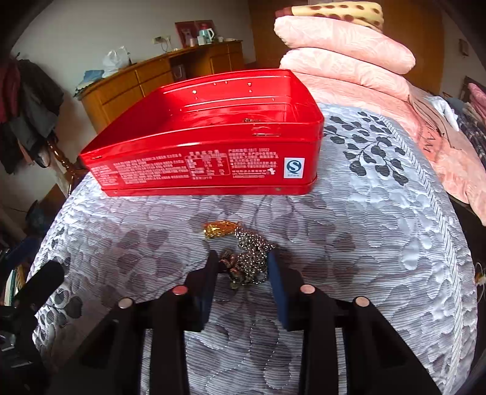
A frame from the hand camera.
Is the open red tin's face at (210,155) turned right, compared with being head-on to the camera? no
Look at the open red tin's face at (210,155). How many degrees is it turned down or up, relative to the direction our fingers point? down by 36 degrees
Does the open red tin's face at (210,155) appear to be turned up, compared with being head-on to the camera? no
